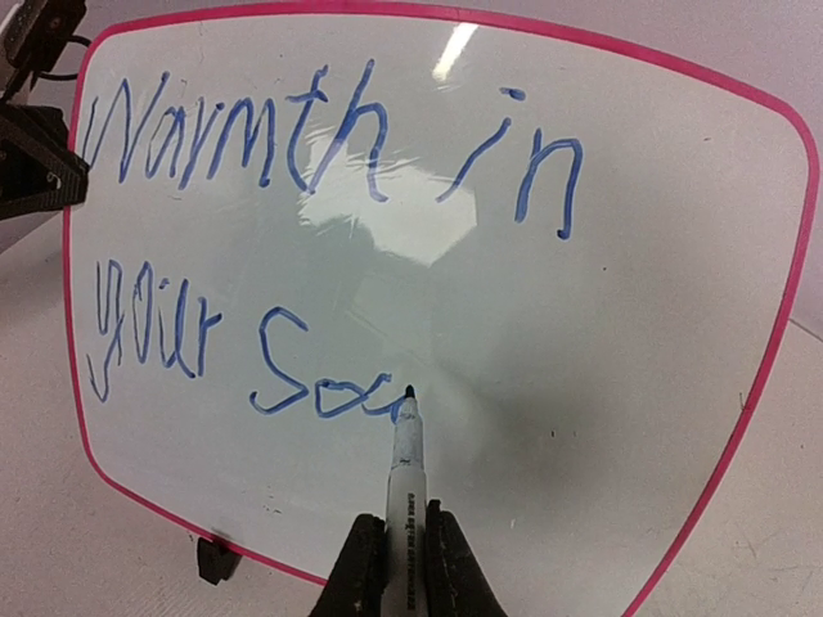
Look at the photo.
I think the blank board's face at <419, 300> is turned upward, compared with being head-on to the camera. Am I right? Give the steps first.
Normal (right, down, forward): x=-0.21, y=0.23, z=-0.95
Result: no
